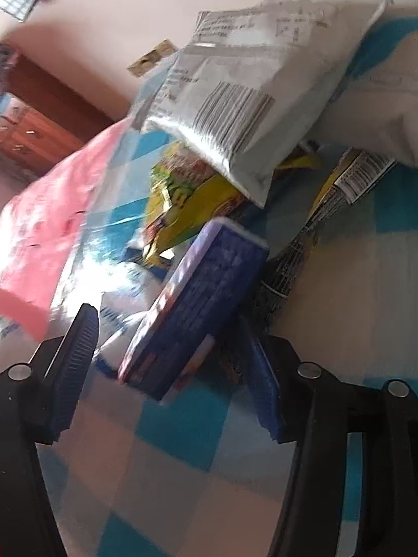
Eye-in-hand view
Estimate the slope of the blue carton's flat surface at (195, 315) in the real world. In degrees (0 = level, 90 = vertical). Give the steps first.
Normal (right, down, forward): (0.16, 0.06, -0.99)
Up: (-0.62, -0.32, -0.72)
Result: 54°
